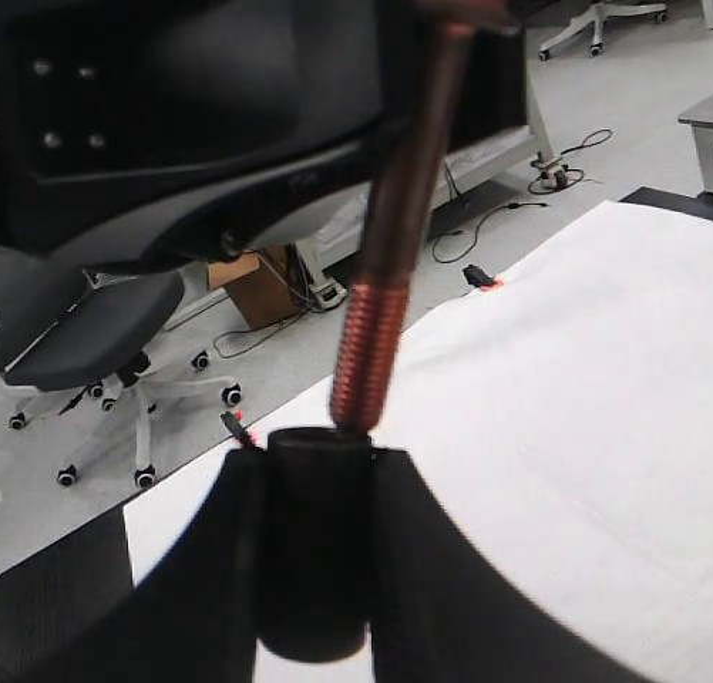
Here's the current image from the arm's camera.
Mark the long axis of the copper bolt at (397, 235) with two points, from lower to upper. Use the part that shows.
(346, 430) and (453, 21)
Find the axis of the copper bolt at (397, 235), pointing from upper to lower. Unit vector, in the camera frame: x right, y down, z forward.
[-0.22, 0.87, 0.45]
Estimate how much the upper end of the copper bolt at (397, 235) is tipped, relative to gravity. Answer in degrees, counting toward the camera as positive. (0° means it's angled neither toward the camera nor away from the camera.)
0
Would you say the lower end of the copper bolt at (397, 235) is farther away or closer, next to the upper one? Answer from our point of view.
farther away
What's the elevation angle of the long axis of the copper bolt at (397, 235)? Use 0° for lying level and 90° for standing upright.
54°
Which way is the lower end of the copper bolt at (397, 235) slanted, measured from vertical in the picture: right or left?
left
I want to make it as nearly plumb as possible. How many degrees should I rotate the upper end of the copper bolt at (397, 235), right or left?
turn it 36° left
